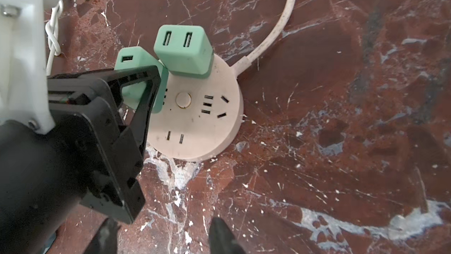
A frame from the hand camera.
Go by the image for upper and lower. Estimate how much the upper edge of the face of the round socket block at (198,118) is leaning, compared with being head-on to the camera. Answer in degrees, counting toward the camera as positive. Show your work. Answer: Normal (right, down, forward): (-0.12, -0.10, -0.99)
Result: -7
